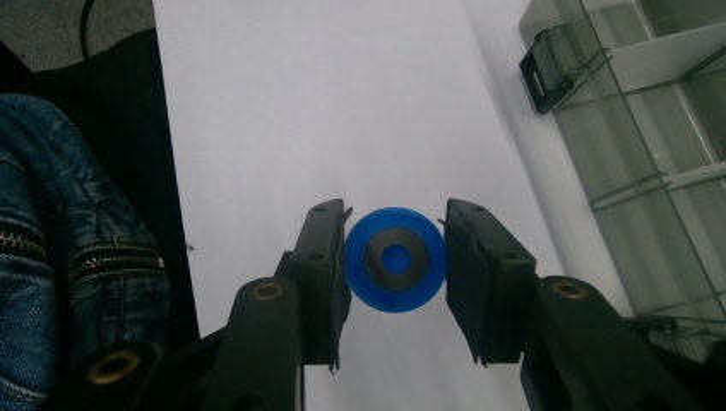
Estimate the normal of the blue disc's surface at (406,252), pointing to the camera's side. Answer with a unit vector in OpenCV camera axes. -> [0.04, -0.07, -1.00]
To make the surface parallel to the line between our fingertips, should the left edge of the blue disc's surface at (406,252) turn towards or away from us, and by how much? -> Turn it 2 degrees away from us
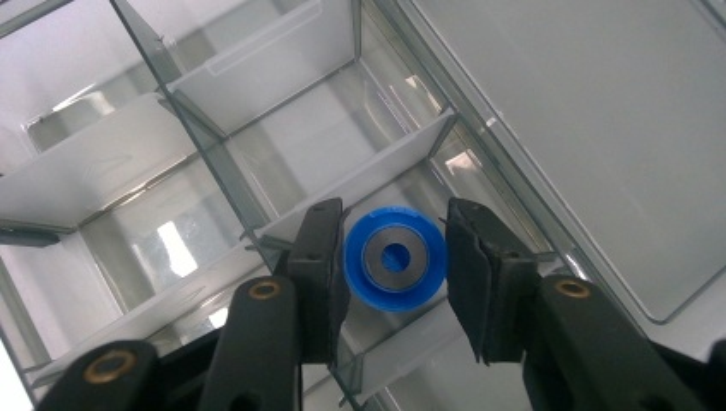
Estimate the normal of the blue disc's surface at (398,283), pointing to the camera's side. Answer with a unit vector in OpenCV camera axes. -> [0.01, 0.07, -1.00]
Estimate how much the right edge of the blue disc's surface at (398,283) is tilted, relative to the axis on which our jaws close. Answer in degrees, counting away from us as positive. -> 0
